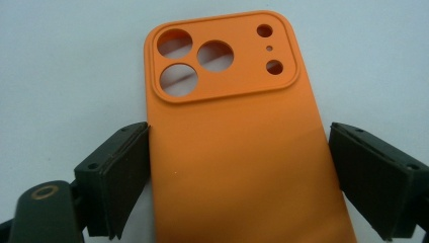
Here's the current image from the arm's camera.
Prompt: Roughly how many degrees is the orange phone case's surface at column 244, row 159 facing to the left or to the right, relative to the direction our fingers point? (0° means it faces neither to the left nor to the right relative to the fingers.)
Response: 2 deg left.

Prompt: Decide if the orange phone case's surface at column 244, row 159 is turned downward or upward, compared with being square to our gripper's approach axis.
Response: Up.

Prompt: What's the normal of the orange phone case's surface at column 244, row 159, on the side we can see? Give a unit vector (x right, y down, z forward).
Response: (-0.04, -0.13, -0.99)

